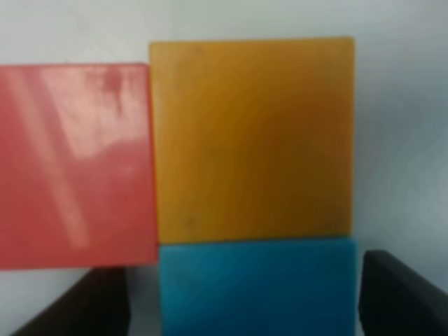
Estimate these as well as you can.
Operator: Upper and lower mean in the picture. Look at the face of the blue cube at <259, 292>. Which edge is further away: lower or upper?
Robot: The lower edge
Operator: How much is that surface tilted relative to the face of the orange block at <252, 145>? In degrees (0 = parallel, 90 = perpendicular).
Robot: 2°
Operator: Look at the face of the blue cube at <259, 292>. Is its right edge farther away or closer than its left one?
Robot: Farther away
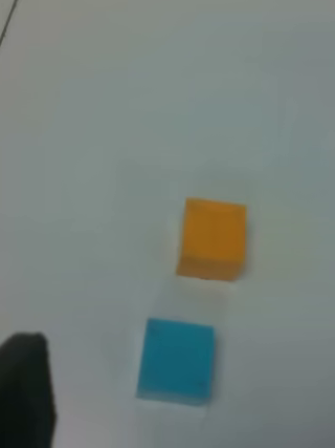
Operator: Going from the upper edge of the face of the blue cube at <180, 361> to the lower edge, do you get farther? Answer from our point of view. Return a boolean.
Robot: False
